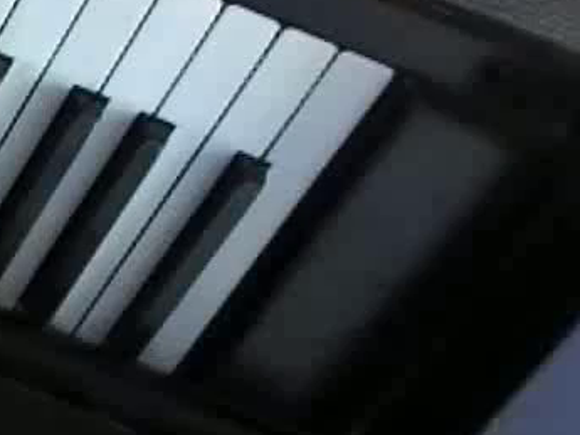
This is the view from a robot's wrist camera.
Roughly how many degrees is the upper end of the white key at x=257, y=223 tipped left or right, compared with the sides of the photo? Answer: 34° right
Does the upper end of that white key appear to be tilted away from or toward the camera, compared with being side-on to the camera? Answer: toward the camera
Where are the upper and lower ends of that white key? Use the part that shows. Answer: x=368, y=59 and x=156, y=371
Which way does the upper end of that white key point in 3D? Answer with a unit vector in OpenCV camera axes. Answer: x=0.49, y=-0.86, z=-0.18
